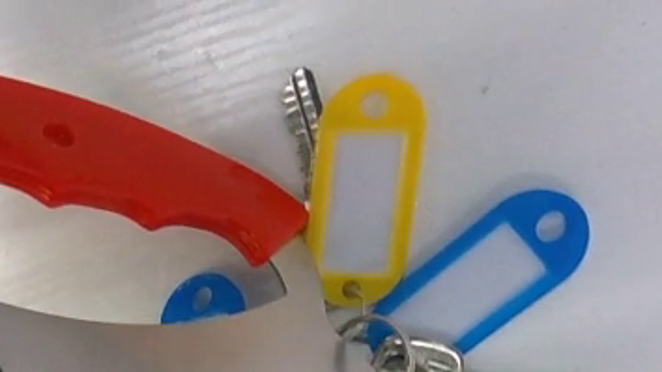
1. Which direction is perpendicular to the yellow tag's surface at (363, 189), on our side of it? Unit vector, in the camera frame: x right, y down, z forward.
(0.06, -0.05, -1.00)
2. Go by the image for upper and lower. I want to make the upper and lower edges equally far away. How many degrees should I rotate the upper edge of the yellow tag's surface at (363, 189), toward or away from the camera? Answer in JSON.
{"turn": "toward", "degrees": 2}
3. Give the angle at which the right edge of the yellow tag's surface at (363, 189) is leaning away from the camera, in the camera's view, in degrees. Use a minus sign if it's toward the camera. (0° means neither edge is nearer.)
6
